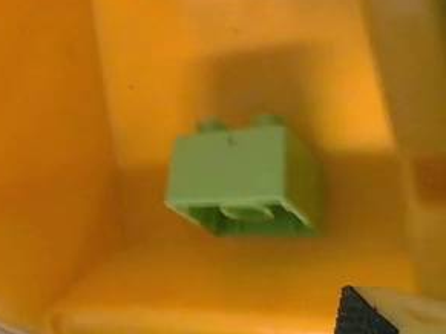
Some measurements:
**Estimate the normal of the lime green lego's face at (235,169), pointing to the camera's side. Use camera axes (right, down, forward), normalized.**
[-0.43, -0.30, -0.85]

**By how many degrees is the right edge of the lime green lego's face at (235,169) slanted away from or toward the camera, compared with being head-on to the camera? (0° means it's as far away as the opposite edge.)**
Toward by 26°.

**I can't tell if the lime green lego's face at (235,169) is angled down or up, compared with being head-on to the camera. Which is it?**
Up.

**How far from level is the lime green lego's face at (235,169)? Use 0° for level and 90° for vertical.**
27°.

